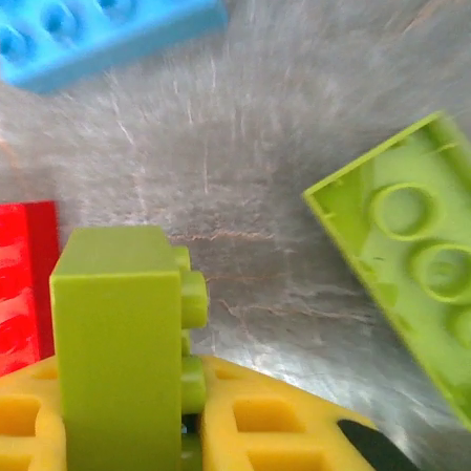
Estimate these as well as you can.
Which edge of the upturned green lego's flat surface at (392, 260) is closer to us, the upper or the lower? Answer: upper
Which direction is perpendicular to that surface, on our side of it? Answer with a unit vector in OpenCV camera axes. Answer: [-0.08, 0.14, -0.99]
